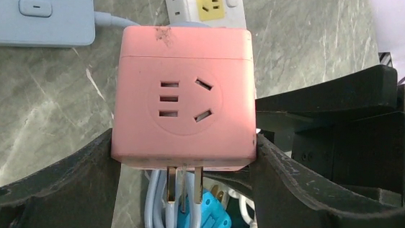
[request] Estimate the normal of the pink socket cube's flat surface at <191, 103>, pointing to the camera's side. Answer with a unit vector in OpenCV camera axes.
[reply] x=0.04, y=-0.14, z=-0.99
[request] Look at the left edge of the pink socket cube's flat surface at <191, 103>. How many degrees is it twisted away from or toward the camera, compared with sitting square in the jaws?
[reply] 2° toward the camera.
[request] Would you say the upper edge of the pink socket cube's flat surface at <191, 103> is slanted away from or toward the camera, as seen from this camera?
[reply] Away from the camera.
